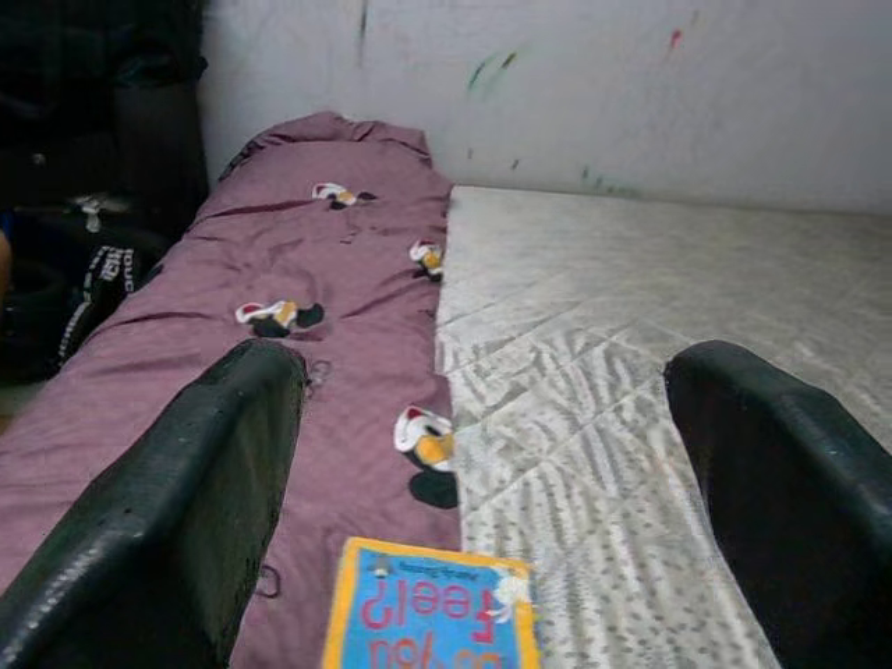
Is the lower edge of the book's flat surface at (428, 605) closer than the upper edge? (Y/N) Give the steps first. Normal (right, down, forward): x=0.20, y=-0.79, z=-0.58
Result: Y
